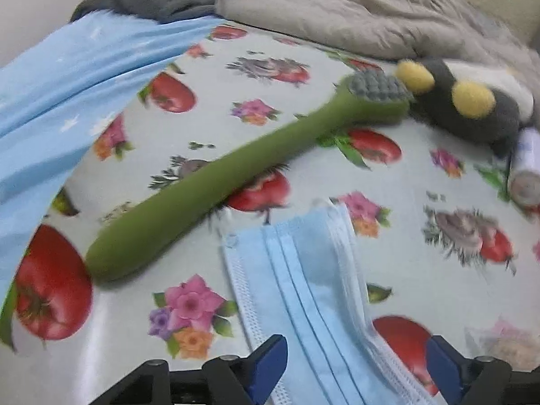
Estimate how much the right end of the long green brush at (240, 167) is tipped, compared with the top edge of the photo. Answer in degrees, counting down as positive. -32
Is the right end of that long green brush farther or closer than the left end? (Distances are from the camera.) Farther
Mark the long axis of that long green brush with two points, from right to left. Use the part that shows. (406, 82) and (91, 277)
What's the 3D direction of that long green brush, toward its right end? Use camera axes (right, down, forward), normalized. (0.63, -0.48, 0.61)
